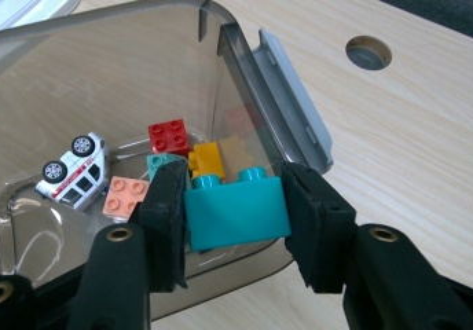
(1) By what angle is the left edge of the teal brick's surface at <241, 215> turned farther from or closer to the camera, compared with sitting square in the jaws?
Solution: 0 deg.
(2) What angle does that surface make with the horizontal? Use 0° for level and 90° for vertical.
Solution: 14 deg.
